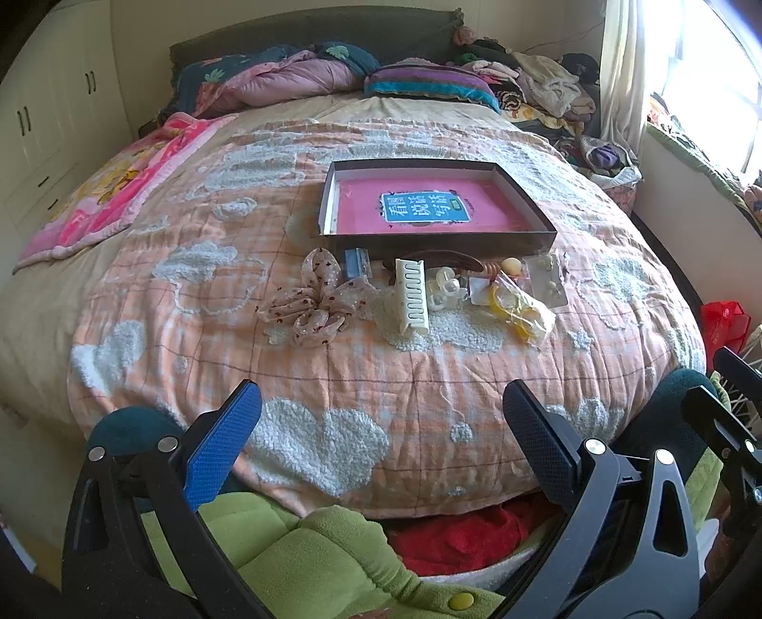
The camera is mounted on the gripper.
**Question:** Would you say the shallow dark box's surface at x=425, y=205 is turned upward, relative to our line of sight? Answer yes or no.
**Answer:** Yes

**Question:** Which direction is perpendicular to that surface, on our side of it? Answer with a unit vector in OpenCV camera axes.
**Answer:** (-0.01, -0.62, -0.78)

